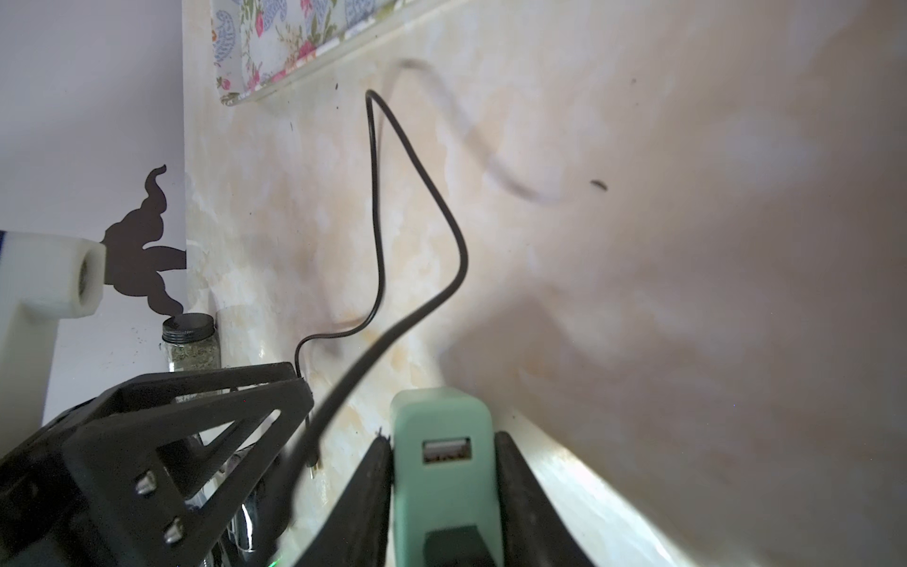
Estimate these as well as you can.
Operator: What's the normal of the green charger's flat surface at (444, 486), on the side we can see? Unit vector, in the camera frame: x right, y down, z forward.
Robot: x=0.09, y=-0.10, z=-0.99
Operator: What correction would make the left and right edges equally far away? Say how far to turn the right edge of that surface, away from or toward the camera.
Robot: turn it 4° toward the camera
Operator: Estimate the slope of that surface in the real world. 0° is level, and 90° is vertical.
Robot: 46°
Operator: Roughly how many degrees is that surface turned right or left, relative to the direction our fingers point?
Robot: 4° right
